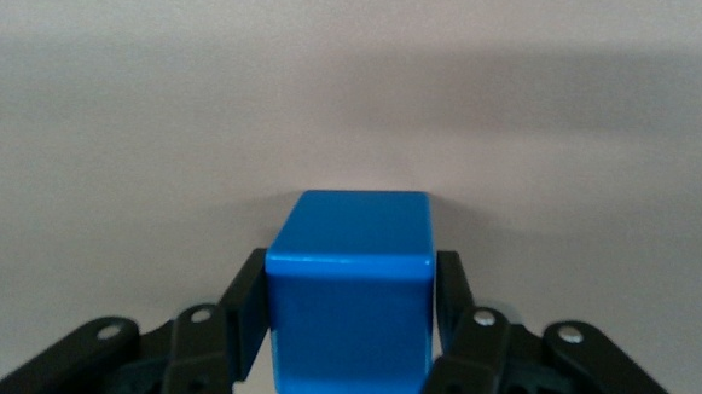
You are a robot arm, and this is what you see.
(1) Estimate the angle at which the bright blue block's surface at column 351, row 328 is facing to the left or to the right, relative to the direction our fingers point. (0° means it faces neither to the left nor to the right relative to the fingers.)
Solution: To the left by 2°
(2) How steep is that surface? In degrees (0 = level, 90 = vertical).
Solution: 3°
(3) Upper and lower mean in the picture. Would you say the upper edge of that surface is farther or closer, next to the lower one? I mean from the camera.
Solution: Closer
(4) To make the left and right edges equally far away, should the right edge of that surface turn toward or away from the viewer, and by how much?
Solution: Turn it away from the viewer by 6°
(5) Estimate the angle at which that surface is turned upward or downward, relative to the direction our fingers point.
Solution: Downward by 3°
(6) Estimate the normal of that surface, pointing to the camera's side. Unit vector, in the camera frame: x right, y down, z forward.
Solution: x=-0.10, y=0.35, z=-0.93
